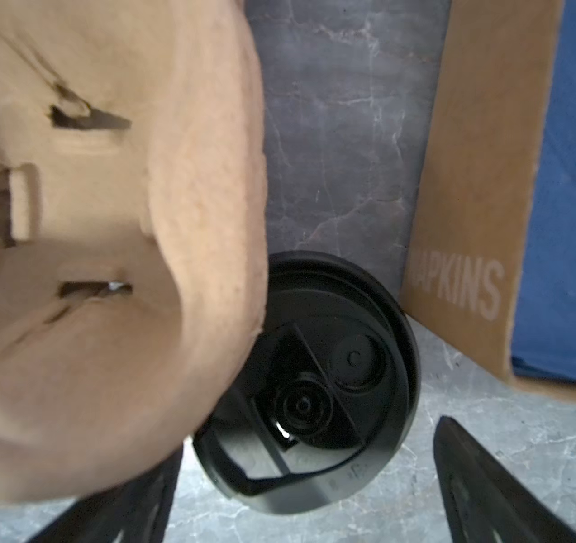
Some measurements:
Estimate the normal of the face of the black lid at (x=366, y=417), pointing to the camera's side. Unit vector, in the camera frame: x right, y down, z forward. x=0.01, y=0.09, z=-1.00
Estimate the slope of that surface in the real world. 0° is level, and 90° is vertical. 3 degrees
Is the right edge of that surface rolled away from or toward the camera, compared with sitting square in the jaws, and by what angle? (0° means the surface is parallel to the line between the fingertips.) away by 4 degrees
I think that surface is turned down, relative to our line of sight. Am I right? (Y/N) Y
